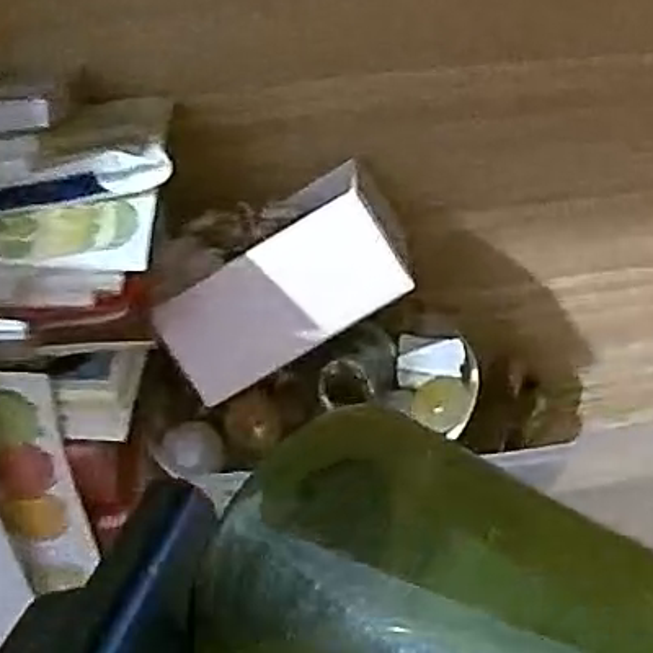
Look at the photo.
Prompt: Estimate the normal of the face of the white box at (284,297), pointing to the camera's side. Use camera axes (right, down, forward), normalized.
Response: (-0.02, 0.34, -0.94)

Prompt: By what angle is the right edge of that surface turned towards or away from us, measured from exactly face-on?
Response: towards by 4 deg

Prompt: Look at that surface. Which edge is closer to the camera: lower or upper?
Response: upper

